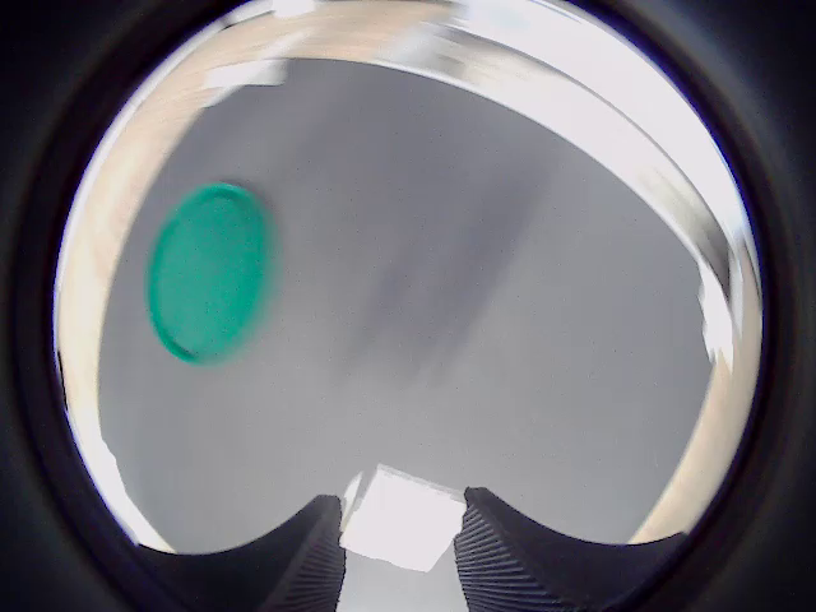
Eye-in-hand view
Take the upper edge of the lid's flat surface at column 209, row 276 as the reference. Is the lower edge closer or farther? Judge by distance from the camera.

closer

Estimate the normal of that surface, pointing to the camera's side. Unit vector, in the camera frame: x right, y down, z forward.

x=0.00, y=-0.09, z=-1.00

